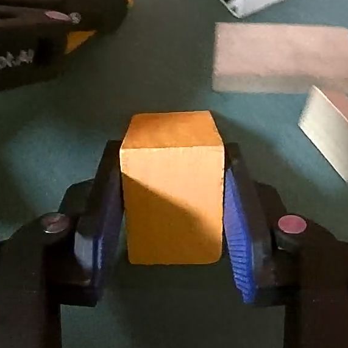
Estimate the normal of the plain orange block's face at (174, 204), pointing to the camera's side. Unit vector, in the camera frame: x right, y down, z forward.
[-0.01, 0.45, -0.90]
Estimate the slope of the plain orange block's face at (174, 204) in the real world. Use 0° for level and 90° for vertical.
49 deg
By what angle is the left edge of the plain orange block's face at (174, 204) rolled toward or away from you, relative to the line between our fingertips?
away from me by 1 deg
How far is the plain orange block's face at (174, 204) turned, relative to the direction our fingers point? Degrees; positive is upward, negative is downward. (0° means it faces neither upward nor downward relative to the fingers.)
7
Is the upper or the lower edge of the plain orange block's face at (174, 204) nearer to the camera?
the upper edge
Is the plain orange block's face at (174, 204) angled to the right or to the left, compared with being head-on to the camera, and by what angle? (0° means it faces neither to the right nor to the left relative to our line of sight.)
to the left by 1 deg
